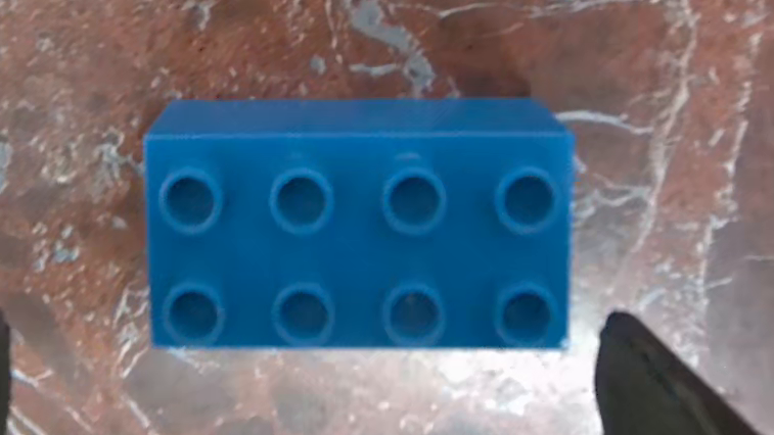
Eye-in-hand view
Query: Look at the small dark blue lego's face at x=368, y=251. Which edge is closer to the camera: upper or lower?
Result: The upper edge
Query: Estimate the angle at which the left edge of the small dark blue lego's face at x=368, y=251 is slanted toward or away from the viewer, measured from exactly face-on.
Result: 3 degrees toward the viewer
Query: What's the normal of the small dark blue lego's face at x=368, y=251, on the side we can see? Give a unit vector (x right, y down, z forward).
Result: [0.08, 0.35, -0.93]
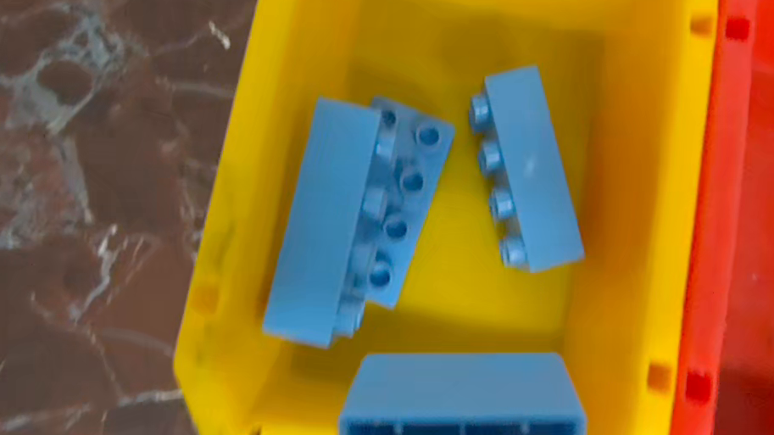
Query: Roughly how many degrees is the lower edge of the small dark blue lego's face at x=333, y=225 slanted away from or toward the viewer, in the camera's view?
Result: 2 degrees toward the viewer
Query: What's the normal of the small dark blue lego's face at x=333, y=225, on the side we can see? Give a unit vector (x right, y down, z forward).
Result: [-0.05, -0.05, -1.00]
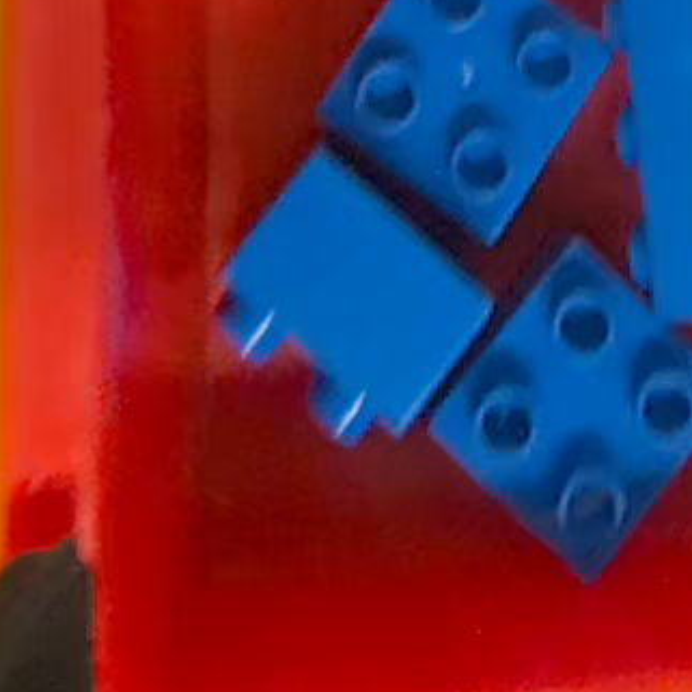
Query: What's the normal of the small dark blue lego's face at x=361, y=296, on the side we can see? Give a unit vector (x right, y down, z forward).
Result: [0.02, 0.20, -0.98]
